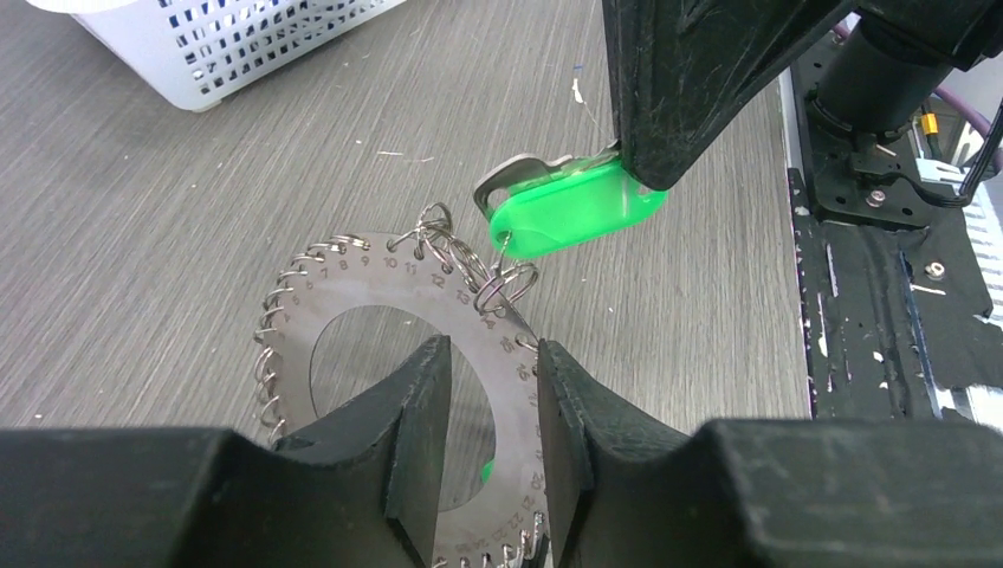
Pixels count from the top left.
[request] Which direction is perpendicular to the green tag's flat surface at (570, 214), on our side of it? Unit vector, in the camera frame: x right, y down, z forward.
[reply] (0.18, 0.58, -0.80)
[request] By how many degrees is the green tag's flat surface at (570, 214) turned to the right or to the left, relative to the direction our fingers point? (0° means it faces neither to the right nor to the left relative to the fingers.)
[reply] Right by 11°
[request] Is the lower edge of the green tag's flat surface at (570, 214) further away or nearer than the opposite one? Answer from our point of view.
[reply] Further away
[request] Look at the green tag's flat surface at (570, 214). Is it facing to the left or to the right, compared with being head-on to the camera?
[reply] Right
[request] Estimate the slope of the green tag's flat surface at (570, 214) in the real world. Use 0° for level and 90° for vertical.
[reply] 68°
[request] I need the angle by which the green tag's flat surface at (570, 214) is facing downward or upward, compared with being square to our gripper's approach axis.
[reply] Up by 14°
